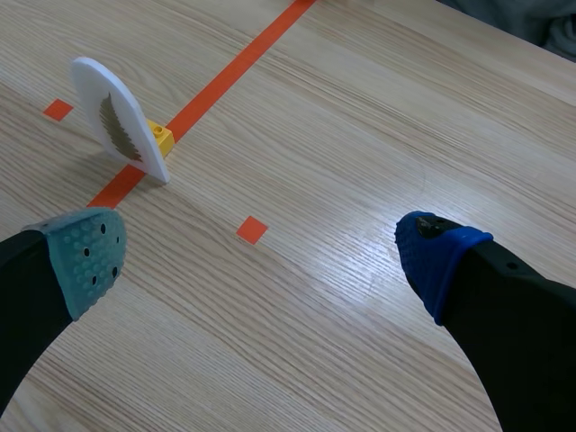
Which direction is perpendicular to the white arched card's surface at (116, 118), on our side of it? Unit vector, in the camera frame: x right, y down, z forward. [-0.43, 0.78, -0.45]
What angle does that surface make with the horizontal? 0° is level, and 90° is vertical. 87 deg
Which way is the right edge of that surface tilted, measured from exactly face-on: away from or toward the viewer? toward
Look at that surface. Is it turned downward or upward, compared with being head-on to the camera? down
